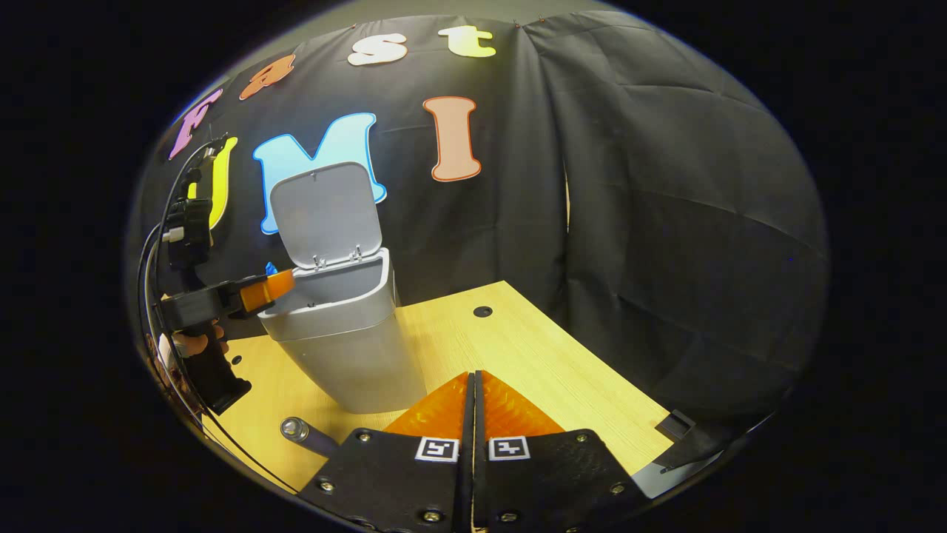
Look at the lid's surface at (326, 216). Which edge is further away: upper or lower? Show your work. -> Normal (right, down, forward): x=0.31, y=0.46, z=-0.83
Result: the lower edge
